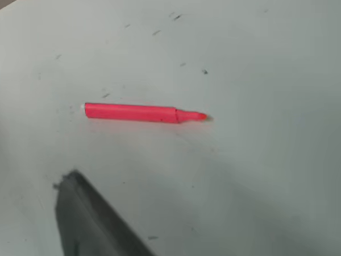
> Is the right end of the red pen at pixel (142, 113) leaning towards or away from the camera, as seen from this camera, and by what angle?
Towards the camera by 9 deg.
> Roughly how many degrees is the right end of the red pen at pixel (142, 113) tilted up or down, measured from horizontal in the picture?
Down by 4 deg.
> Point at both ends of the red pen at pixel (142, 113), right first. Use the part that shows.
(208, 117) and (84, 110)
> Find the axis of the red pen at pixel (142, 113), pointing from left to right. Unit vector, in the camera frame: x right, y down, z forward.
(0.99, -0.02, -0.10)
